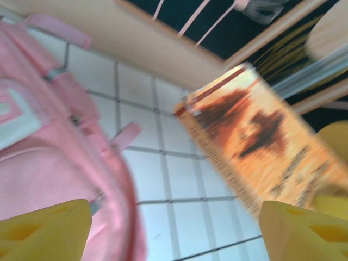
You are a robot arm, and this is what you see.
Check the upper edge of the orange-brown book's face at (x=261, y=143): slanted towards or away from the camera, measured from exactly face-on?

Away from the camera

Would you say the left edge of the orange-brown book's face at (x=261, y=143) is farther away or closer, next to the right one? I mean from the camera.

Closer

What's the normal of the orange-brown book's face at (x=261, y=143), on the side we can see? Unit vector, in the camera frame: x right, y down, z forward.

[0.36, -0.37, -0.86]

